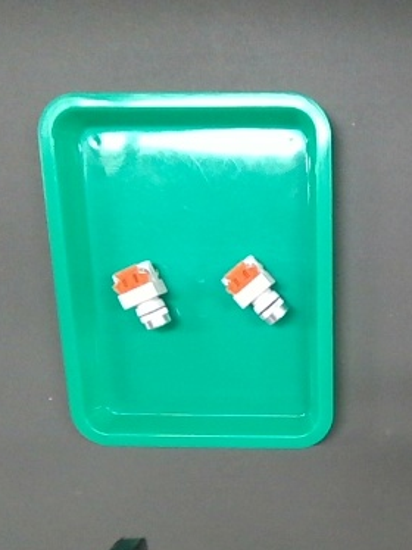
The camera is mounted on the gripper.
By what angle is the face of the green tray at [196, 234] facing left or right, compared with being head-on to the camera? 16 deg left
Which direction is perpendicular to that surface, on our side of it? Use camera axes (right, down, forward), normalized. x=-0.27, y=0.09, z=-0.96
